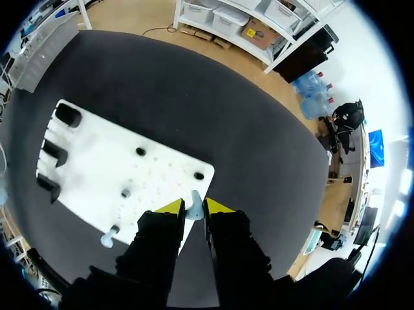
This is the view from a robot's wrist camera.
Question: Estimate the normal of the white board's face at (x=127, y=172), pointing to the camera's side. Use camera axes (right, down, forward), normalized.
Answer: (0.28, -0.06, -0.96)

